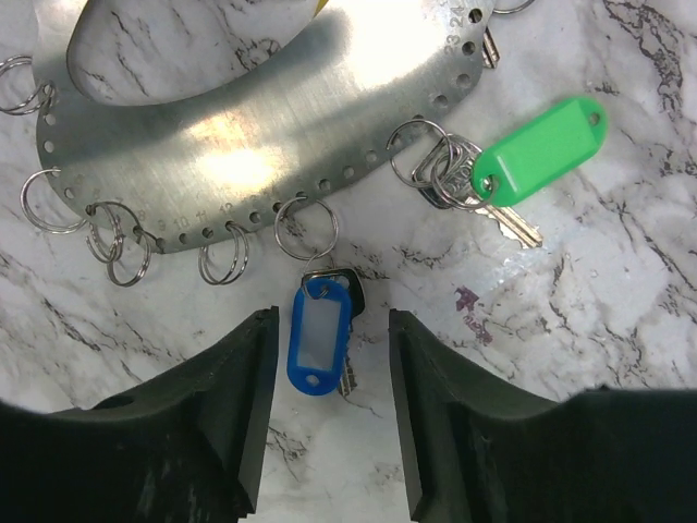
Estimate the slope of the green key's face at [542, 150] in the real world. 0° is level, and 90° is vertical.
4°
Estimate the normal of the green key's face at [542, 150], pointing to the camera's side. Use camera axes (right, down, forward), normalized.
(-0.05, 0.15, -0.99)
